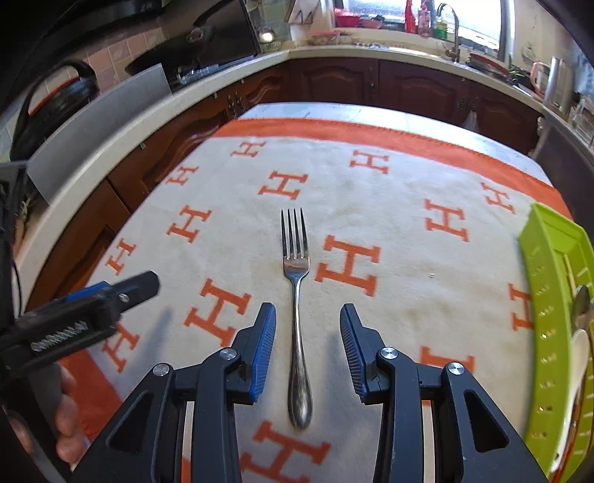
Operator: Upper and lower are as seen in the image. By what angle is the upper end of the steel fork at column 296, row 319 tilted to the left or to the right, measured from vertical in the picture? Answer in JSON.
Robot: {"direction": "left", "degrees": 2}
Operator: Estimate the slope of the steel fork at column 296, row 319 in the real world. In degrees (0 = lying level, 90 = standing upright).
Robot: 1°
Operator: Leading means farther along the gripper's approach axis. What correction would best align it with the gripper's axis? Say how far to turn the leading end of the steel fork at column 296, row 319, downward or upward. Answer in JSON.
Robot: {"turn": "down", "degrees": 41}
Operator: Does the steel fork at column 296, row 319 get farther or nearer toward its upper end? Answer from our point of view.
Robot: farther
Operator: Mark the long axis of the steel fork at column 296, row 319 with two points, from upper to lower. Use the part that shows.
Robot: column 294, row 207 and column 300, row 429
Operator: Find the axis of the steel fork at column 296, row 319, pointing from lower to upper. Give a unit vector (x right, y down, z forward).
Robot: [-0.02, -0.79, 0.62]
